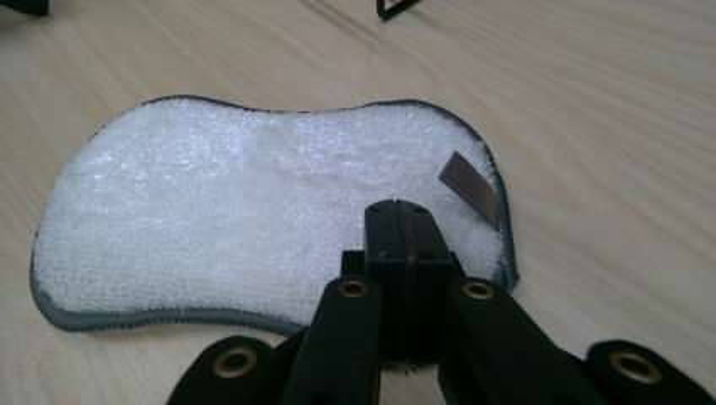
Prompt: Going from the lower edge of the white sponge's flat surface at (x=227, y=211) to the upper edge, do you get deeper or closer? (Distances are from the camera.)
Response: Deeper

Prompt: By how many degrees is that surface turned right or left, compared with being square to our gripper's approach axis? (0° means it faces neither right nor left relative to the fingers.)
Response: 3 degrees left

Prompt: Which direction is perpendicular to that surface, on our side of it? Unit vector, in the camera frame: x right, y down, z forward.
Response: [-0.03, -0.44, -0.90]

